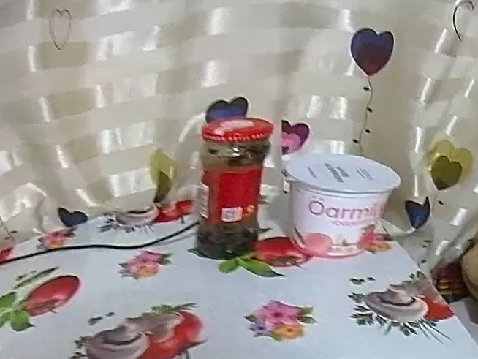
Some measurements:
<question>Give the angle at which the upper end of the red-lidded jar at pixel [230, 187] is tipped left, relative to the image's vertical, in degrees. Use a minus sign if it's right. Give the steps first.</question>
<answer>Ends: upper [238, 117]; lower [227, 257]
Result: -5</answer>
